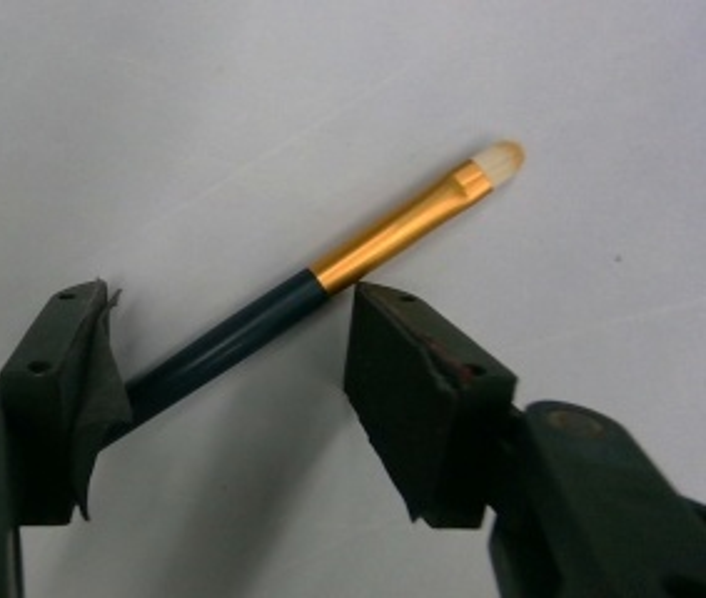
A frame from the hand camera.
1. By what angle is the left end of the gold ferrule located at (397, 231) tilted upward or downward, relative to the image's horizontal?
Down by 34°
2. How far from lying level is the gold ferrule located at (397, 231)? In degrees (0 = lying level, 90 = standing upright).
5°
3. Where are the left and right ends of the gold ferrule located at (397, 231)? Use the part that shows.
(321, 283) and (483, 172)
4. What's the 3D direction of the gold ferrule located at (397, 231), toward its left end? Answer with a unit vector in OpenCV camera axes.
(-0.82, 0.57, -0.07)
